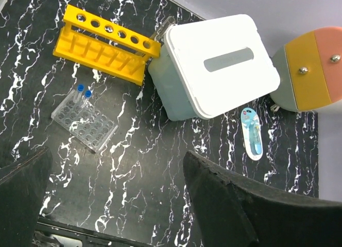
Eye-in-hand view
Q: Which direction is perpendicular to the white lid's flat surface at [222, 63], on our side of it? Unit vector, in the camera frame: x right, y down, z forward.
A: x=0.53, y=-0.22, z=-0.82
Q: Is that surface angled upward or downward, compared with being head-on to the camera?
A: upward
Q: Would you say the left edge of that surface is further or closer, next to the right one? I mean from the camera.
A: closer
